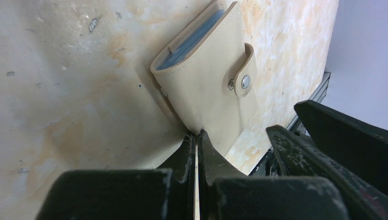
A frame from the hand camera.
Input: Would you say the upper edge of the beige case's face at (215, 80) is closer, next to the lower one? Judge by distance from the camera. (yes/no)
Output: Yes
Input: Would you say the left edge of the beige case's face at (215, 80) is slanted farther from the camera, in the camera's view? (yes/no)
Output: No
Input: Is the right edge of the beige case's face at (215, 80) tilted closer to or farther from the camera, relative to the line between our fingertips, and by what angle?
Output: 49 degrees farther
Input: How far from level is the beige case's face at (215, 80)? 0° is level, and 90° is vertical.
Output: 5 degrees
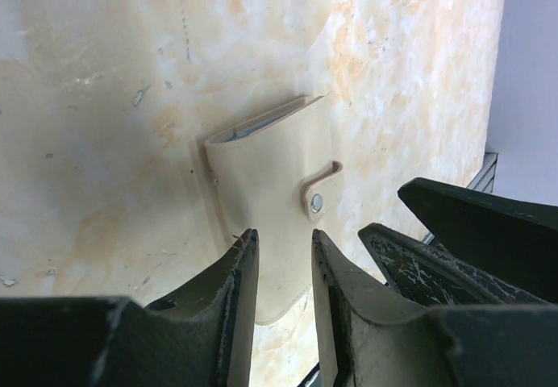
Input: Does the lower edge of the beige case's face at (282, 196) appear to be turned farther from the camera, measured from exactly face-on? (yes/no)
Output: Yes
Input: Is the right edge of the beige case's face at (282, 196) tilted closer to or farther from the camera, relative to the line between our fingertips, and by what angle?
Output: 47 degrees farther
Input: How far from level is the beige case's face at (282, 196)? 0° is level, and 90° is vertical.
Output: 2 degrees
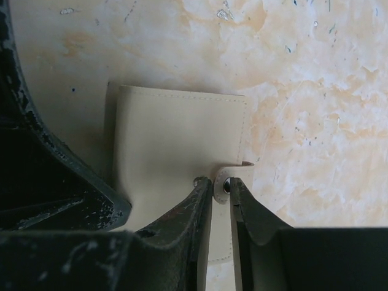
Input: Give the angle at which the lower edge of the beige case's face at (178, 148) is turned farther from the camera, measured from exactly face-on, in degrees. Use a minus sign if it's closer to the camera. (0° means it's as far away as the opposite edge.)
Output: 19
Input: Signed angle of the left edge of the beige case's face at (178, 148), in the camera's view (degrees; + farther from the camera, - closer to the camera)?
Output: -14
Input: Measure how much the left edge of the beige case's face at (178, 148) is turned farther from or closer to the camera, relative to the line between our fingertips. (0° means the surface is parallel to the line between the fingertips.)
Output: 23 degrees closer
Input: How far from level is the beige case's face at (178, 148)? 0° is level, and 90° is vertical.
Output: 11 degrees
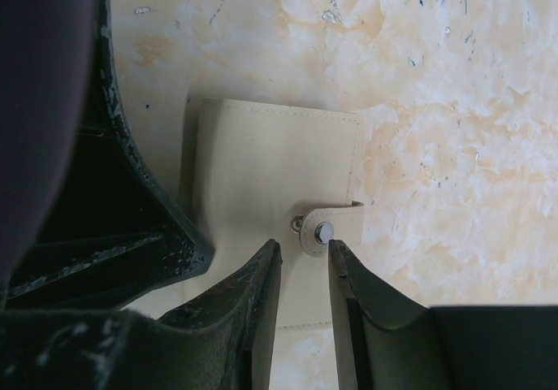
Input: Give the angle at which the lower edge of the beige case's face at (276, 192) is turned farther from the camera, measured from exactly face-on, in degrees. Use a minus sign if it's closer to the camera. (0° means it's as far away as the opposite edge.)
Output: 11
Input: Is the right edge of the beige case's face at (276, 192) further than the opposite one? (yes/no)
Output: Yes
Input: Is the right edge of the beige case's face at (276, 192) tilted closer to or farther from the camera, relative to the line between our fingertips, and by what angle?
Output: 22 degrees farther
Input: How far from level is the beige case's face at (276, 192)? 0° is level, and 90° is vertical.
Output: 7 degrees
